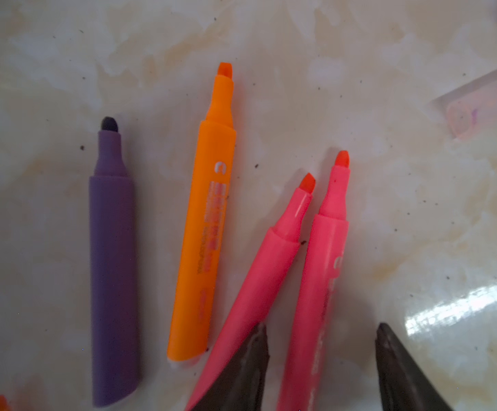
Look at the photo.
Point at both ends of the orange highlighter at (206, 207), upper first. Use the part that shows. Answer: (226, 62) and (185, 364)
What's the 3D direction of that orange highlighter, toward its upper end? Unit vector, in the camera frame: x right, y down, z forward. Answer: (0.14, -0.99, -0.04)
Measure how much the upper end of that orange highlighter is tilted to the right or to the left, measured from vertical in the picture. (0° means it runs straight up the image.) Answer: right by 8°
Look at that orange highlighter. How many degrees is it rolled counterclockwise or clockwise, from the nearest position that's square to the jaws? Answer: CW by 9°
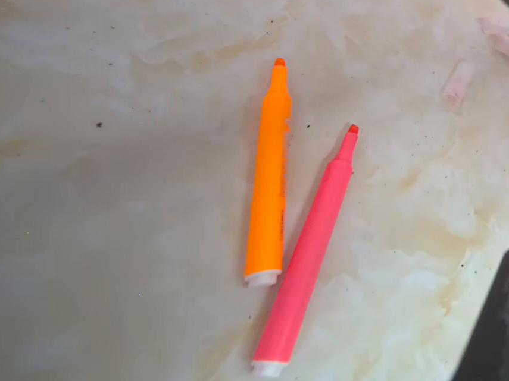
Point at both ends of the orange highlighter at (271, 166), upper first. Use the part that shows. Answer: (279, 58) and (261, 286)
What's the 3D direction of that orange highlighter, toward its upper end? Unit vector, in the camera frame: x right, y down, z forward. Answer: (0.00, -0.96, 0.29)
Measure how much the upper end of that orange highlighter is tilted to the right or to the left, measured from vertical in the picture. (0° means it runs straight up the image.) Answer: right by 4°
